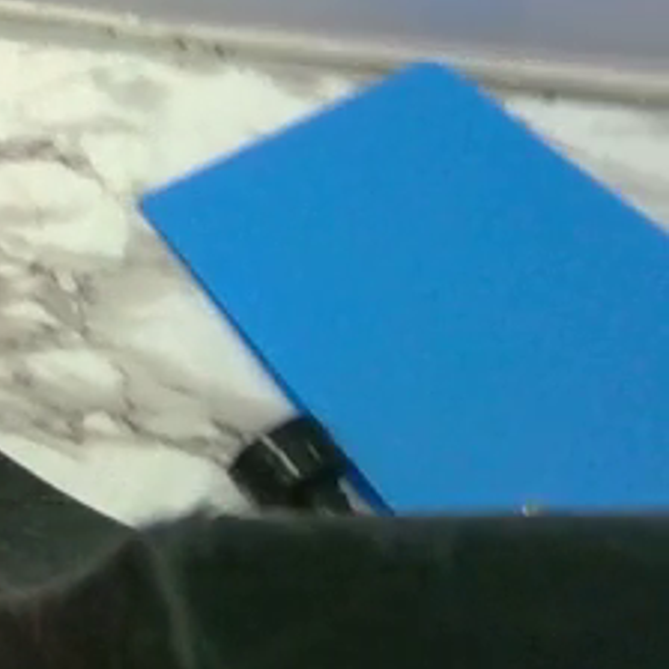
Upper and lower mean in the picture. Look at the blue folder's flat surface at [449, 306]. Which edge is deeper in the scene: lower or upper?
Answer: upper
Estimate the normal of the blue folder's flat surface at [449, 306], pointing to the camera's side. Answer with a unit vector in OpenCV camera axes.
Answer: [0.01, -0.54, -0.84]
